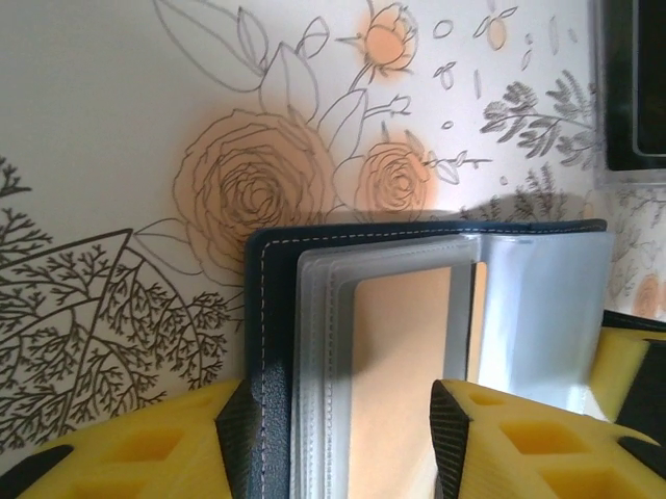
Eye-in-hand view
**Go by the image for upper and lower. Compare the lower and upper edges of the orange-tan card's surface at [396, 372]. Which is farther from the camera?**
Lower.

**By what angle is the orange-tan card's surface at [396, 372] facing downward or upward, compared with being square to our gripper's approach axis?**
12° up.

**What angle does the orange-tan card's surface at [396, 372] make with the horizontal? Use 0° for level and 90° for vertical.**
2°.

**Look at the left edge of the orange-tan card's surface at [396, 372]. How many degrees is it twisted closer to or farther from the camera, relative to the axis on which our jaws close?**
35° closer.

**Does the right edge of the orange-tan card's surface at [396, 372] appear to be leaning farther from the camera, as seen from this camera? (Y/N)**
Y

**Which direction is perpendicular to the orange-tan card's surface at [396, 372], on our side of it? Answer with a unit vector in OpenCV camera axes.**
x=0.56, y=0.19, z=-0.81

